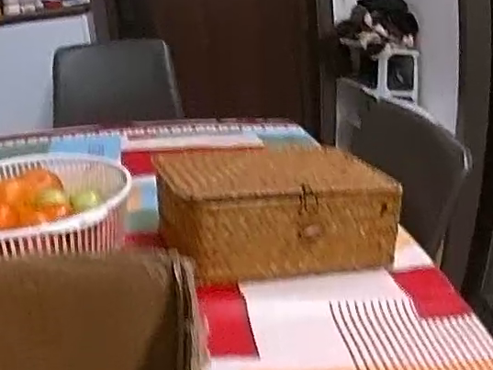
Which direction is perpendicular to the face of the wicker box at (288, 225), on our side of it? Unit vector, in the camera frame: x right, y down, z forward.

x=0.35, y=0.29, z=-0.89

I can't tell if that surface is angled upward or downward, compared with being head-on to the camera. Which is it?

Down

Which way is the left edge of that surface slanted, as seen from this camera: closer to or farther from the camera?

Closer

